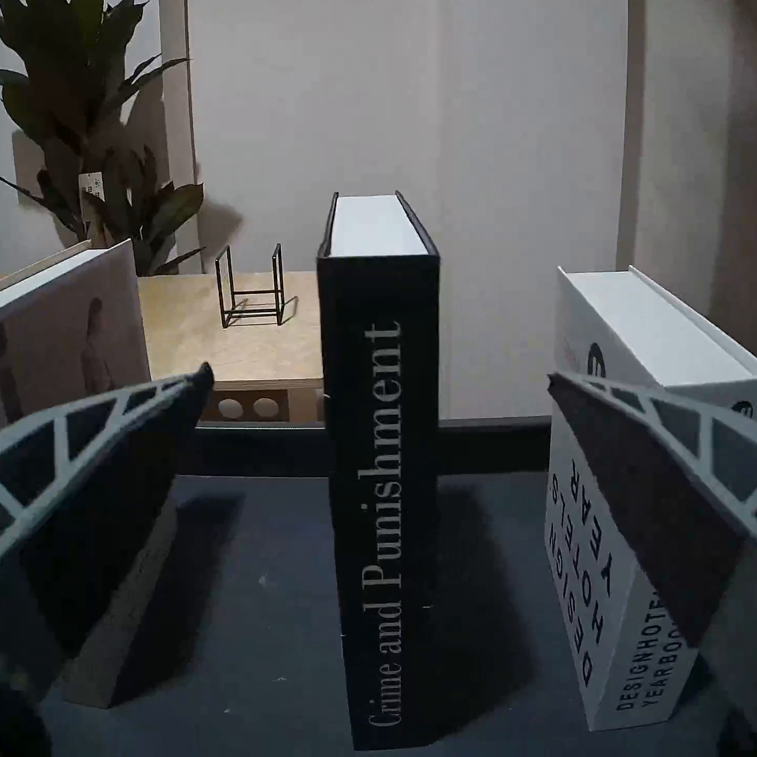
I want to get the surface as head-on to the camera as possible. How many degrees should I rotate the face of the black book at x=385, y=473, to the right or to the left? Turn it left by 6°.
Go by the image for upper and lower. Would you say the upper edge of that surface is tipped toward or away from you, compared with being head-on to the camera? Toward.
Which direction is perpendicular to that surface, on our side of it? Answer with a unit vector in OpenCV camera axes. [0.07, 0.47, -0.88]
